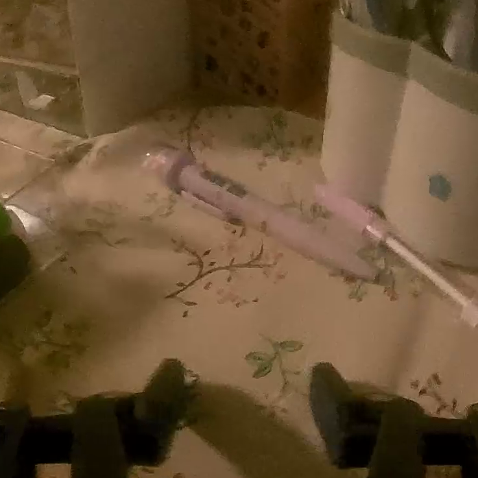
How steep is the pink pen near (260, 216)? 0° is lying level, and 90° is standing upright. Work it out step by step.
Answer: Ends: right (374, 278); left (145, 156)
Axis, left to right (right, down, forward): x=0.82, y=0.46, z=-0.34
Up: x=-0.01, y=-0.72, z=-0.69
Result: 6°.
